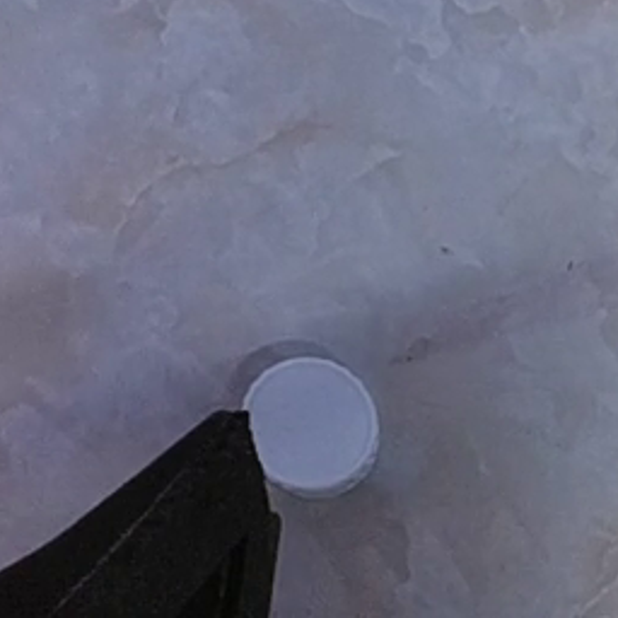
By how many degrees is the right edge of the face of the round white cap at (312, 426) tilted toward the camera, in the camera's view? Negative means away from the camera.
4

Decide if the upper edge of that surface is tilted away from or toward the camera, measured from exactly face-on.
away

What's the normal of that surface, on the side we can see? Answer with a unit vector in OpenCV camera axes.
x=-0.07, y=-0.28, z=-0.96

